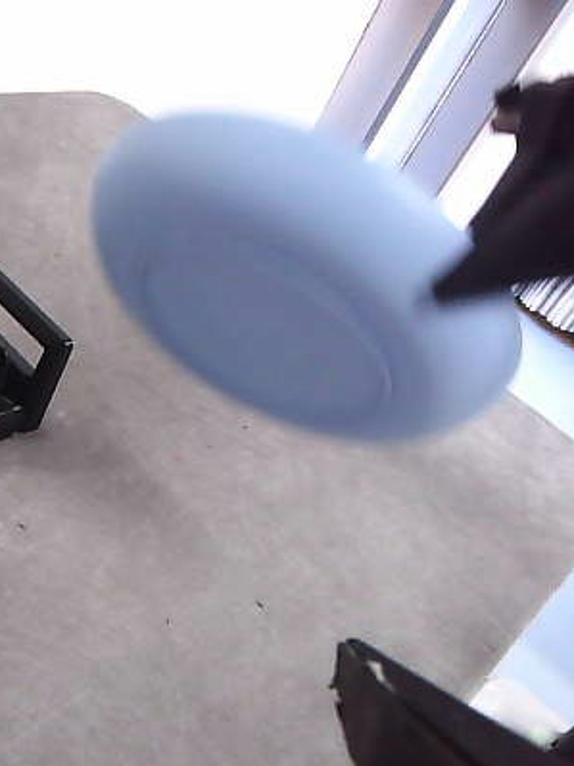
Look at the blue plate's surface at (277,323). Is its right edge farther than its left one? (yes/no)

No

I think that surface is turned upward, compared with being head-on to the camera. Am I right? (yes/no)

No

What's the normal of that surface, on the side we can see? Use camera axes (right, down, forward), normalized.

[-0.46, 0.74, -0.49]

